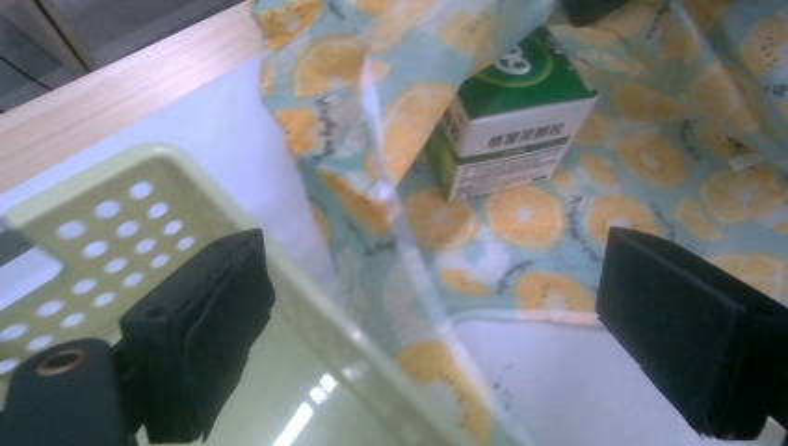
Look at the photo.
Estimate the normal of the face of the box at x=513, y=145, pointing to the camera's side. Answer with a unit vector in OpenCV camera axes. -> [0.27, 0.82, -0.51]
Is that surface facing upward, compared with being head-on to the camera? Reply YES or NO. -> NO
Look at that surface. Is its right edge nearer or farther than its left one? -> farther
